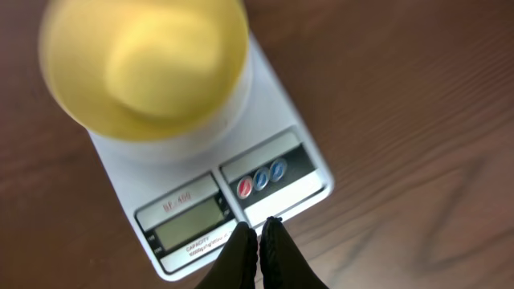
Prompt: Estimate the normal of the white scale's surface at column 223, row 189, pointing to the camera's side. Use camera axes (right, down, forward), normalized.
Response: [0.04, -0.06, -1.00]

